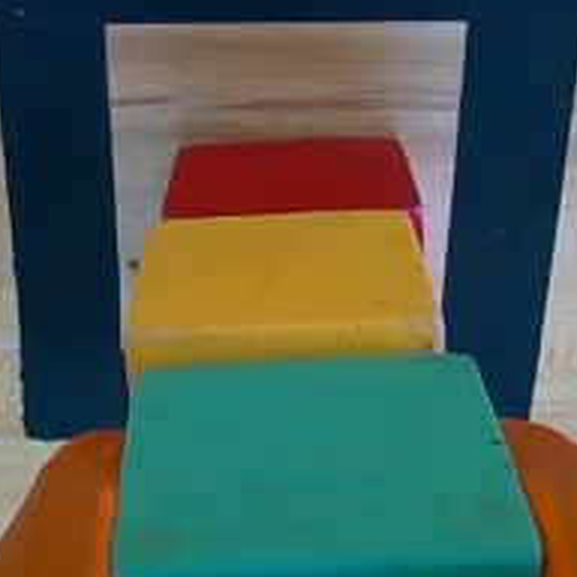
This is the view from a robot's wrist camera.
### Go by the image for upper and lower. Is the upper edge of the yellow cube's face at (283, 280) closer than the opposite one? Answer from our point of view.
no

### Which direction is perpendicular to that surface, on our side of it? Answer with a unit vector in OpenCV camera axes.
(0.01, -0.87, -0.50)

